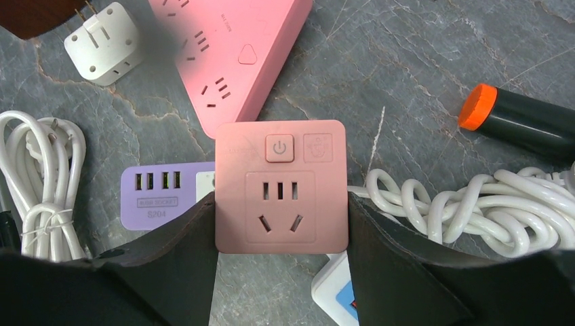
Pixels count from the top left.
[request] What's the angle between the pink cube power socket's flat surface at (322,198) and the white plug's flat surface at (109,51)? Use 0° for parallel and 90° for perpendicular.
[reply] 5 deg.
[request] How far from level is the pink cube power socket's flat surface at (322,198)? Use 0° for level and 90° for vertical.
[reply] 6 deg.
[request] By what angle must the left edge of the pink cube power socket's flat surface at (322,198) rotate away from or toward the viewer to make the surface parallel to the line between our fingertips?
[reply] Turn it toward the viewer by 2 deg.
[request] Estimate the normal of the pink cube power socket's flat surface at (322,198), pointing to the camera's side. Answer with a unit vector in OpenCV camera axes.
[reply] [-0.03, -0.09, -1.00]
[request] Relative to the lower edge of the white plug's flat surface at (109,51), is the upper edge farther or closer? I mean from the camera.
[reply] Farther.
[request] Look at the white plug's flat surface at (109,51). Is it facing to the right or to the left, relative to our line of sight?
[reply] To the left.
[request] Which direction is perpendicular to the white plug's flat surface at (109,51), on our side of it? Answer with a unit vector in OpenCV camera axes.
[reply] [-0.12, -0.10, -0.99]
